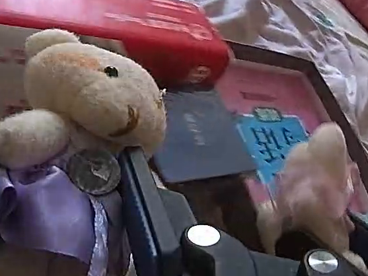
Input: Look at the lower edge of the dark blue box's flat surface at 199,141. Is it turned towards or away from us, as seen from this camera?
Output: Towards us.
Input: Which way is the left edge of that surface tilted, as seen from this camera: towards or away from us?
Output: Towards us.
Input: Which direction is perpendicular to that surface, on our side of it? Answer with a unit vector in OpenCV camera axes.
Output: x=0.47, y=-0.57, z=-0.68
